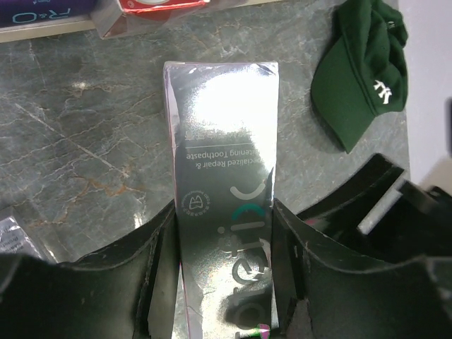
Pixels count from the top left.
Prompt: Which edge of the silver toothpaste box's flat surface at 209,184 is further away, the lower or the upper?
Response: The lower edge

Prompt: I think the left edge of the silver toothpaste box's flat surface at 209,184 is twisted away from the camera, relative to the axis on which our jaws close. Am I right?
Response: No

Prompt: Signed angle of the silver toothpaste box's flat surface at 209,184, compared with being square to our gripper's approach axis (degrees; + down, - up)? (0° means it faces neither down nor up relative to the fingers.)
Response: -35

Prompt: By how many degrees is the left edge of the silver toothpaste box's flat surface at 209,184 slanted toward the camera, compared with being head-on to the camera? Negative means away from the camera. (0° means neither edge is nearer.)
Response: 9

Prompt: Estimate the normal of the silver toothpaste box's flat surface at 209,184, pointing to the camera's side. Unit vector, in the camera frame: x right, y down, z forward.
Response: [0.21, 0.26, -0.94]

